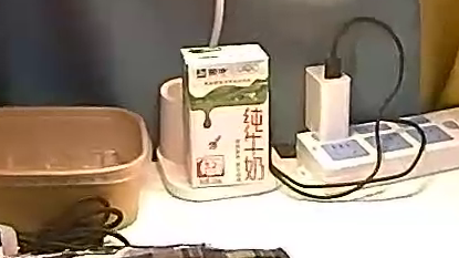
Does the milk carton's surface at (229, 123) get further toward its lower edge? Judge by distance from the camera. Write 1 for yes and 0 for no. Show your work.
Normal (right, down, forward): x=0.18, y=0.38, z=-0.91
Result: 1
